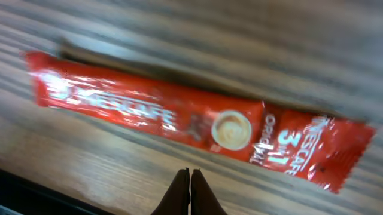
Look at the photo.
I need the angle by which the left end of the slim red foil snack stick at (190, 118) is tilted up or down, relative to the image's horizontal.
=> up by 15 degrees
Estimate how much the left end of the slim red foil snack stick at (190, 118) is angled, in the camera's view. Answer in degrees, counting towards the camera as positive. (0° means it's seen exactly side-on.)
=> -10
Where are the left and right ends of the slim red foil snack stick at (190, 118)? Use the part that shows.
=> (20, 73) and (368, 165)
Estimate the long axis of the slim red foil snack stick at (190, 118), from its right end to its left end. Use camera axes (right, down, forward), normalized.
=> (-0.96, -0.25, 0.10)
